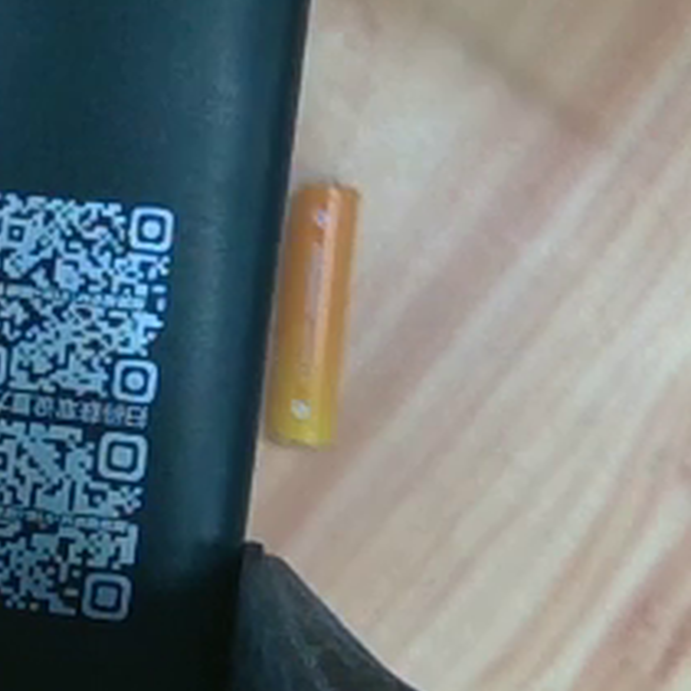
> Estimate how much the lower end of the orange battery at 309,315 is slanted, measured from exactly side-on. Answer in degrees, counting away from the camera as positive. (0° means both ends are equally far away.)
-2
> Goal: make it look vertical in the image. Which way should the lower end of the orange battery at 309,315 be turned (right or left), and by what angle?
Turn it 6° right
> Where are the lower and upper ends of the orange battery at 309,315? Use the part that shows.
297,445 and 322,183
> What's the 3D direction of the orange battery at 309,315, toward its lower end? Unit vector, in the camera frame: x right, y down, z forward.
(-0.09, 1.00, -0.01)
